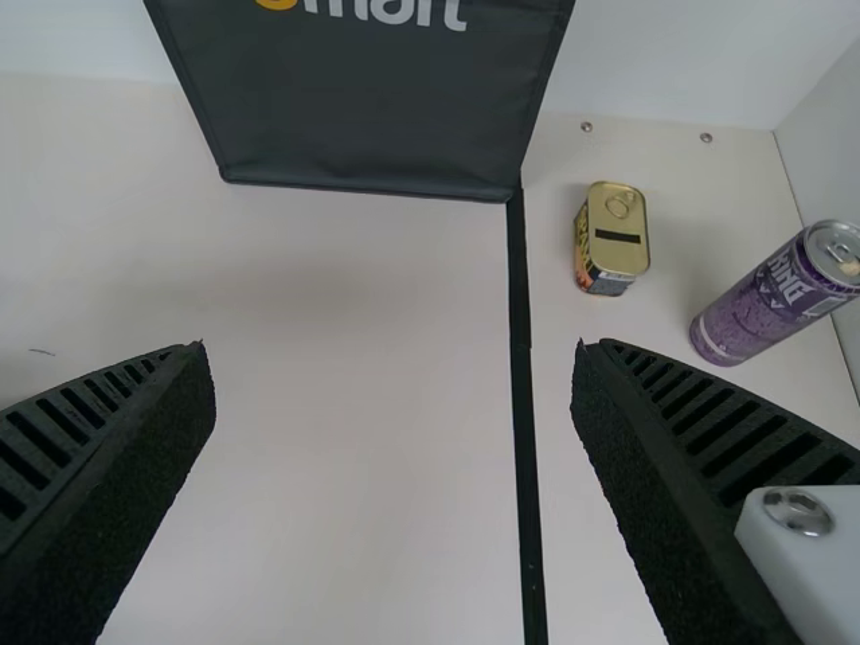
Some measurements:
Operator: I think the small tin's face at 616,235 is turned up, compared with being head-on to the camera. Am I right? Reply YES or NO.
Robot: YES
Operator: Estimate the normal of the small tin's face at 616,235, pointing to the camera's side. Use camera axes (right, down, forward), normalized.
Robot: x=0.03, y=-0.43, z=-0.90
